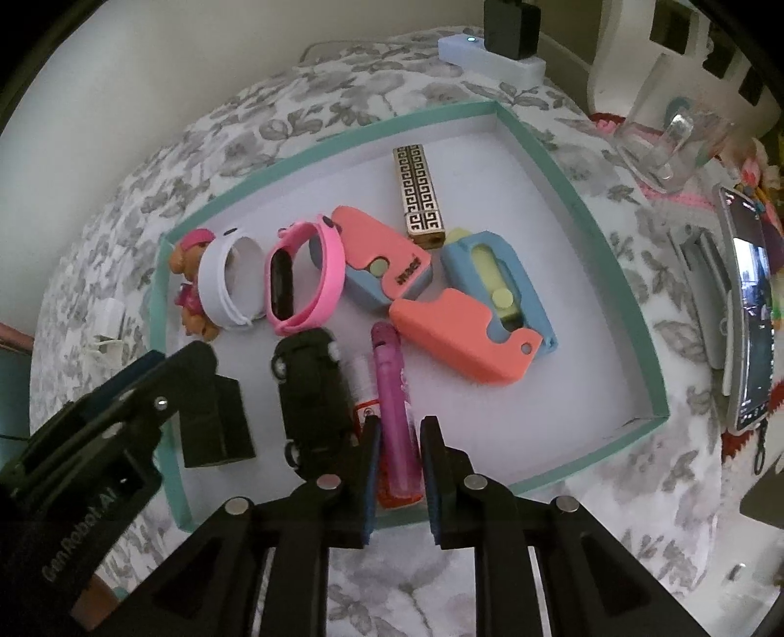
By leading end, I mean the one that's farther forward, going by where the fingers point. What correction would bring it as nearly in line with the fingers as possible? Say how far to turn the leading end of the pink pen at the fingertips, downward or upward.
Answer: Turn it 53° down.
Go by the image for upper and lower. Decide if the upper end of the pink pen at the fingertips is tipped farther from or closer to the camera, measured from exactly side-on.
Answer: Farther.
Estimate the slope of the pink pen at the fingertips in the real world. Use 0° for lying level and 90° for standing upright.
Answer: 8°.
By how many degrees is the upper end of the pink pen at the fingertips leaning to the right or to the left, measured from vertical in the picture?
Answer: 7° left.
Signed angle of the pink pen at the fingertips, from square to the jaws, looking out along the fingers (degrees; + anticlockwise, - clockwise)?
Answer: 9
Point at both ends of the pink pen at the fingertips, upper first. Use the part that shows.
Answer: (383, 321) and (406, 502)
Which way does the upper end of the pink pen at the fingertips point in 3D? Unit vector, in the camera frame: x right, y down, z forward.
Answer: x=-0.12, y=-0.88, z=0.46
